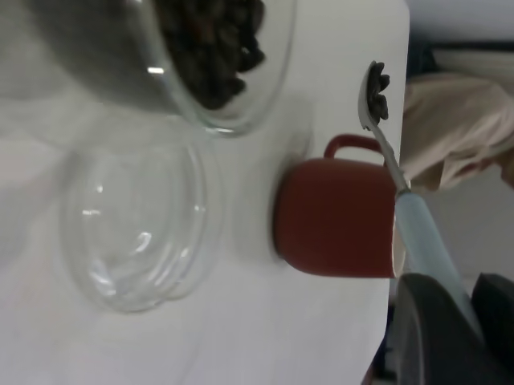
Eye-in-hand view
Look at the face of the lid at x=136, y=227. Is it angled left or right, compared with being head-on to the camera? Right
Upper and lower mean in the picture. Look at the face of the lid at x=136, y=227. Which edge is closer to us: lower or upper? The upper edge
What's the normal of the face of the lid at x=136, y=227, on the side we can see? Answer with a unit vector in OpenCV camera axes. x=0.90, y=0.09, z=-0.42
